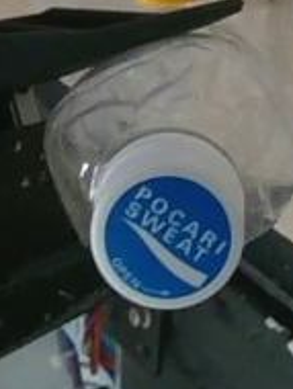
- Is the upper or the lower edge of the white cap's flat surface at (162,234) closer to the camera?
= upper
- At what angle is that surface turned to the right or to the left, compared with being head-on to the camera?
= left by 2 deg
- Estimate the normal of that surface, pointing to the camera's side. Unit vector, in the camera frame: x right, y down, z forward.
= x=-0.05, y=0.28, z=-0.96
